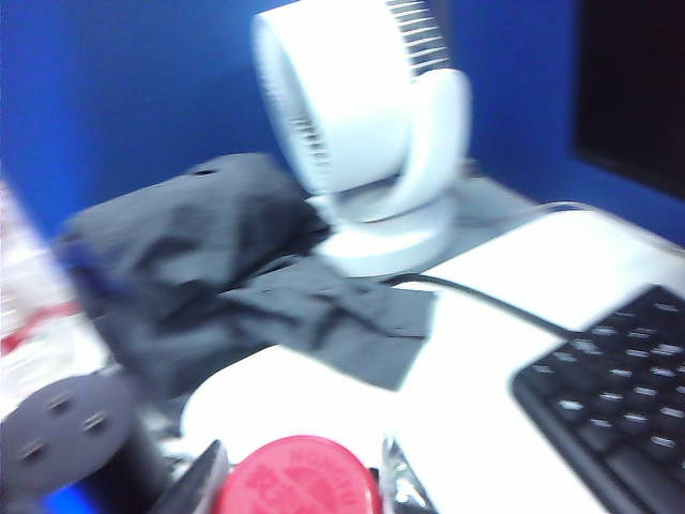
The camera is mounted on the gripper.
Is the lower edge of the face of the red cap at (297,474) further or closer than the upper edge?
Closer.
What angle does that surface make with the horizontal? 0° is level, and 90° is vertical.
10 degrees.
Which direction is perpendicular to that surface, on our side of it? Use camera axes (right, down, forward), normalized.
[-0.01, -0.77, -0.63]
